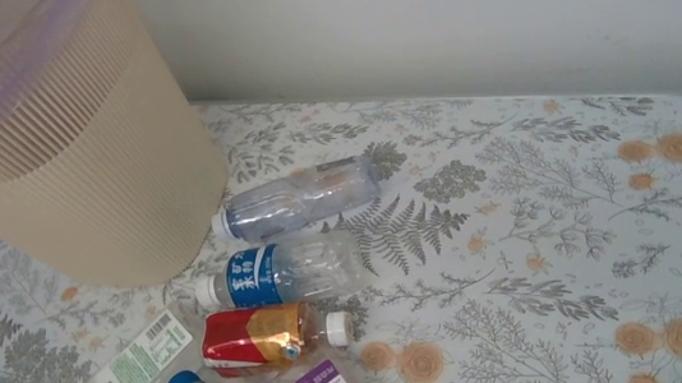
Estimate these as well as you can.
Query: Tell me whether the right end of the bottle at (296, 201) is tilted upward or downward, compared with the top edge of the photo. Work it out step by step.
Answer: Ends: right (377, 172); left (214, 232)
Result: up
